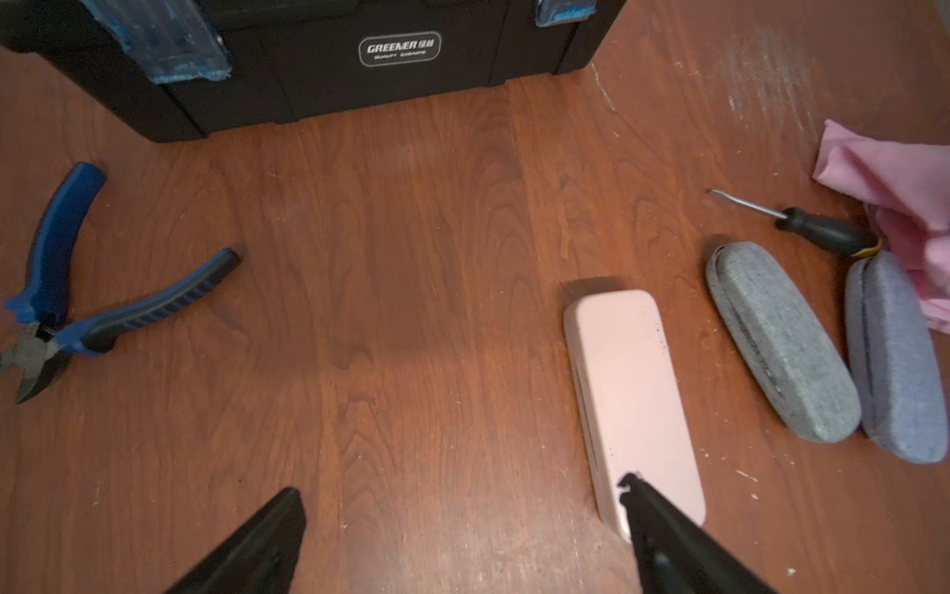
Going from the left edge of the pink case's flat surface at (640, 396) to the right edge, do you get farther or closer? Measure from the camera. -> farther
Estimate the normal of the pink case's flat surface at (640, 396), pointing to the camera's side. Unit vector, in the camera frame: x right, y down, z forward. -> [0.14, -0.22, -0.96]
